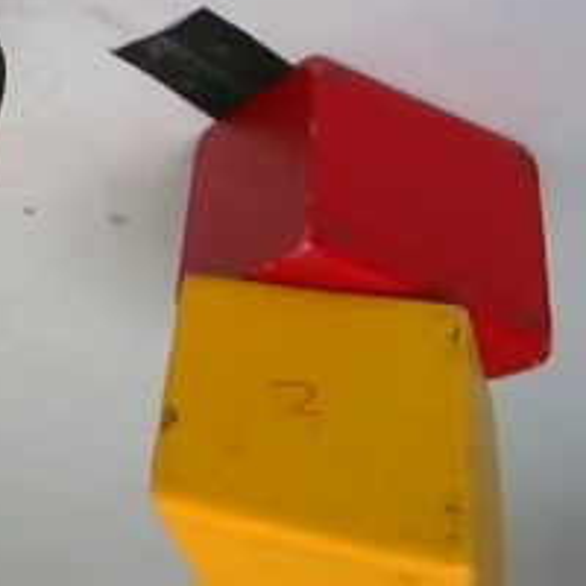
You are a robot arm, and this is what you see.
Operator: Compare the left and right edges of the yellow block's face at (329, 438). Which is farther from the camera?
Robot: the left edge
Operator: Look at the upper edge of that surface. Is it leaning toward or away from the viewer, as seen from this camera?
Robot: away from the viewer
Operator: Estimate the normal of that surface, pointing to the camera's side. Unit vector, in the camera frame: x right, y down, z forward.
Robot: x=-0.20, y=-0.45, z=-0.87
